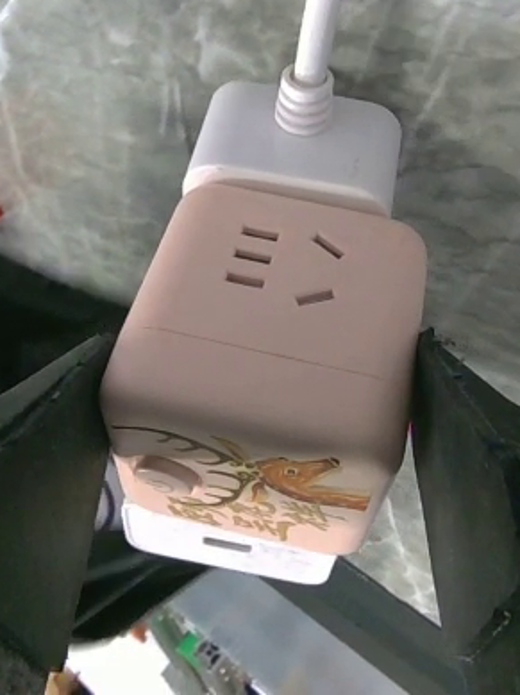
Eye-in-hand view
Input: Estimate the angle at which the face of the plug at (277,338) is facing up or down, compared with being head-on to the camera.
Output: up by 30 degrees
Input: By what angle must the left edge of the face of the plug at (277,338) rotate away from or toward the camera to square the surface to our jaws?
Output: turn it away from the camera by 4 degrees
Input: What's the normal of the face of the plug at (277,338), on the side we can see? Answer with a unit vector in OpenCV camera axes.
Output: x=0.03, y=-0.49, z=-0.87
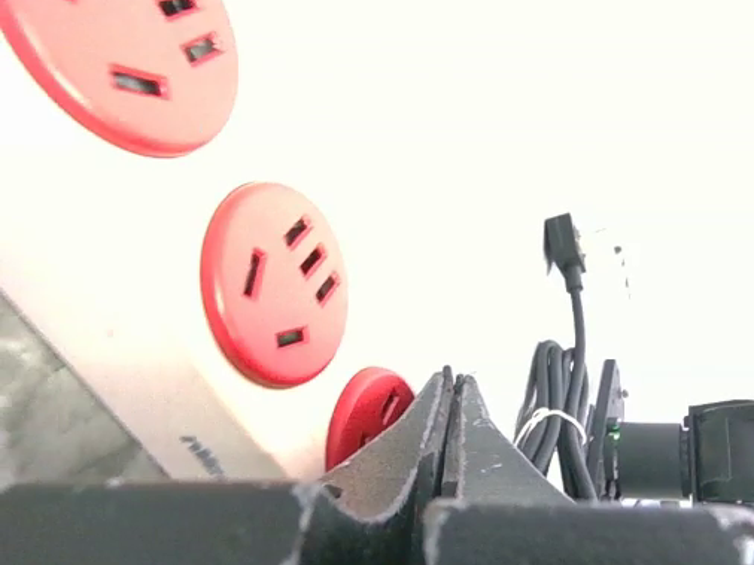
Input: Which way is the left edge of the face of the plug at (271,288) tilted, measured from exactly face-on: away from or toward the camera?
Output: toward
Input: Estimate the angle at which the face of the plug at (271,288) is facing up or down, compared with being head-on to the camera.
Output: up by 9 degrees
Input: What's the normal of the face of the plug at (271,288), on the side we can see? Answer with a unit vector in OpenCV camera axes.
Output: x=0.83, y=-0.11, z=-0.55
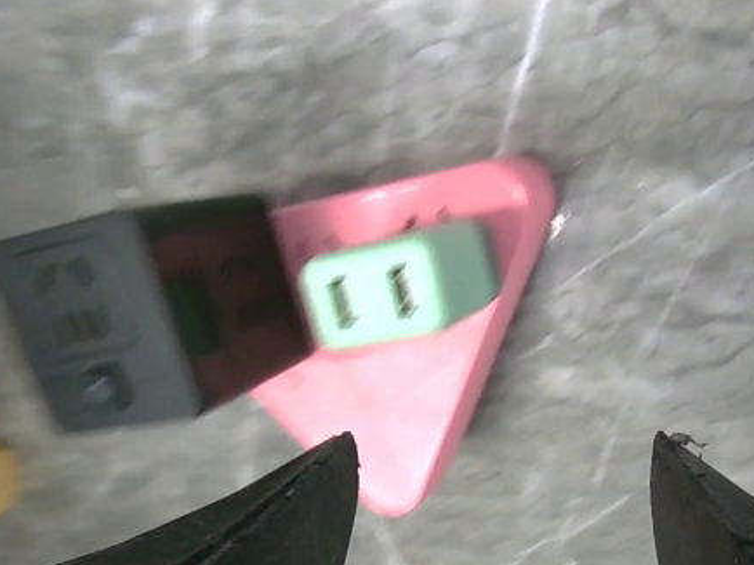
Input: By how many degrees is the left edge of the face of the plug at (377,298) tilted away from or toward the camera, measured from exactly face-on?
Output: away by 27 degrees
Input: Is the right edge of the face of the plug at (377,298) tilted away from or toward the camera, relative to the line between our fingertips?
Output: toward
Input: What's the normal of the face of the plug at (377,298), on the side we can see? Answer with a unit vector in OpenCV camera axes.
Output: x=-0.44, y=0.21, z=-0.87
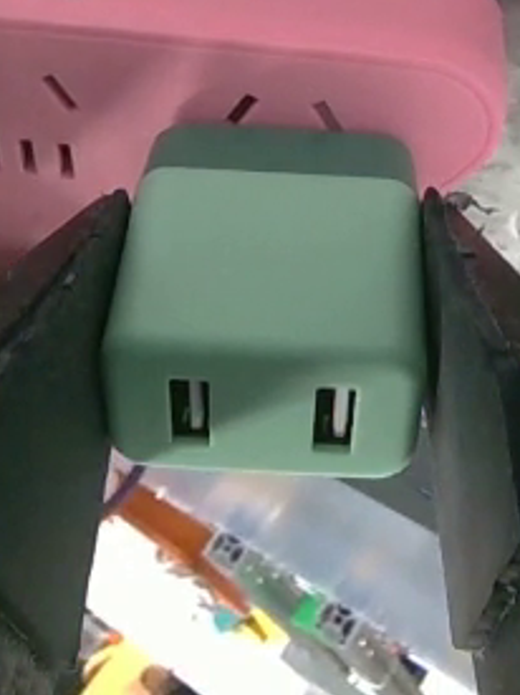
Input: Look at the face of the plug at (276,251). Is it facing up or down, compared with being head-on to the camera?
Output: up
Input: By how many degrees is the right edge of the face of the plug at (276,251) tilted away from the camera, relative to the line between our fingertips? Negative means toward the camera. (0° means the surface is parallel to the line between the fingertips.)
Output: 2
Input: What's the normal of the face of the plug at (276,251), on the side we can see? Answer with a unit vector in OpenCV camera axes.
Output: x=-0.01, y=-0.57, z=-0.82
